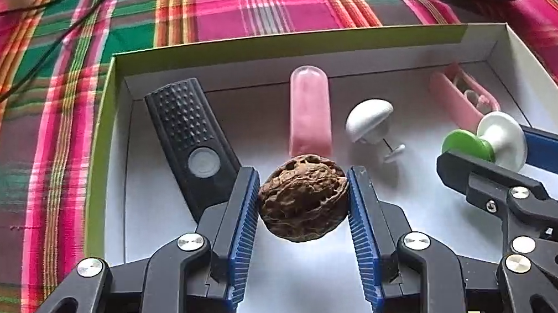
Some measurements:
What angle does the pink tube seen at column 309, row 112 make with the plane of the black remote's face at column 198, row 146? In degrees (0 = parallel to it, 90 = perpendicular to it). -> 10 degrees
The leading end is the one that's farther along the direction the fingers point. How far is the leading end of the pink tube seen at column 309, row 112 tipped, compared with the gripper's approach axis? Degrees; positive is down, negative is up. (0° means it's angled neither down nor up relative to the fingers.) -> -43
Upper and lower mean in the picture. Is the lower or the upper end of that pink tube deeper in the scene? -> upper
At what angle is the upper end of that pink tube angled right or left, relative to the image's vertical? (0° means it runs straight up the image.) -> left by 2 degrees
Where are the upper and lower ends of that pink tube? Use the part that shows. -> column 307, row 65 and column 311, row 158
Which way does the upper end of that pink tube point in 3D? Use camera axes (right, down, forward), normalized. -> [0.00, -0.94, 0.35]
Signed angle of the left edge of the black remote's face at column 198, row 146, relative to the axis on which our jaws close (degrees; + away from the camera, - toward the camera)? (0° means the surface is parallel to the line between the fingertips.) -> -4
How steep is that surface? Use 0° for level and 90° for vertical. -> 0 degrees
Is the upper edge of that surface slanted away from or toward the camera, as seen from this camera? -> away
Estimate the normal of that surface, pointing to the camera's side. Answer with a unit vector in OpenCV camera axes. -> [0.03, -0.51, -0.86]
